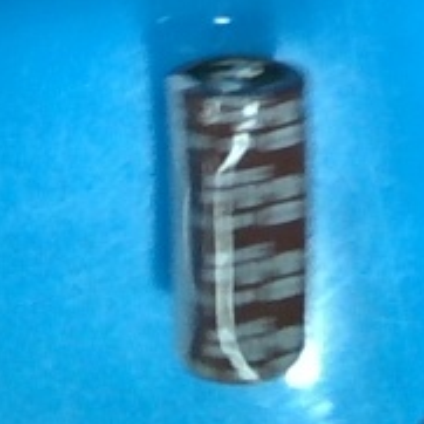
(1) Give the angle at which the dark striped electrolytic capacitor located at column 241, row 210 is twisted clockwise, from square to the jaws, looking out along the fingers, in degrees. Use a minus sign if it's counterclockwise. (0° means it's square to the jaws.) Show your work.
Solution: Ends: lower column 248, row 383; upper column 234, row 55
Axis, upper to lower (right, down, forward): [0.05, 0.90, 0.44]
Fingers: [0.04, -0.43, 0.90]
Result: -1
